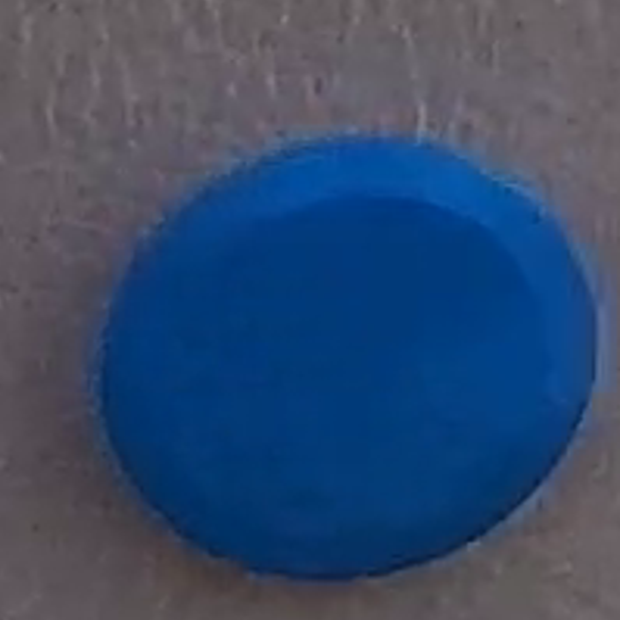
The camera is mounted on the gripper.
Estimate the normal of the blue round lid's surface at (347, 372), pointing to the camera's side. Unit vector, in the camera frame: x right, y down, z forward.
[0.07, 0.19, -0.98]
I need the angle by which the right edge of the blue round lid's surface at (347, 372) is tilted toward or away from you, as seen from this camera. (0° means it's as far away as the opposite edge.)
5° away
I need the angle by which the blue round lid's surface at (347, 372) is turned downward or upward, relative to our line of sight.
13° down
